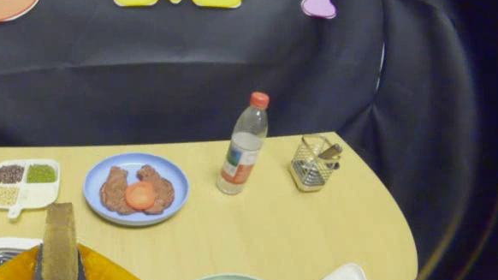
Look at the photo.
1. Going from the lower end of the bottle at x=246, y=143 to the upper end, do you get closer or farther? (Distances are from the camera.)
Closer
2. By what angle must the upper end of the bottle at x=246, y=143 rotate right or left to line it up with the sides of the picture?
Turn it left by 20 degrees
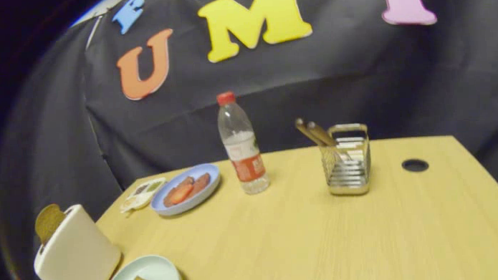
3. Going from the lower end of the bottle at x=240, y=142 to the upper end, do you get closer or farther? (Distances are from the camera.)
Closer
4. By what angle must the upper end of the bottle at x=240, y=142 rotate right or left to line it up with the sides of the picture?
Turn it right by 18 degrees
